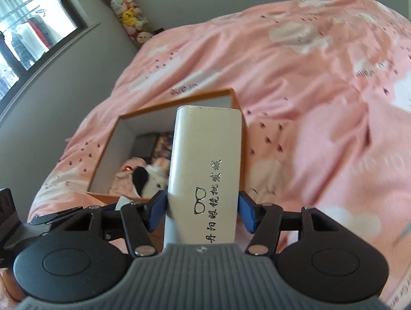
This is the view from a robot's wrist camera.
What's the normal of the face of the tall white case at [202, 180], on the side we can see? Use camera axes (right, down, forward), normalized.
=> [-0.02, -0.19, -0.98]
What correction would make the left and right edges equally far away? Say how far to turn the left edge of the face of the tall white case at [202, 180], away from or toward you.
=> turn it 2 degrees toward me
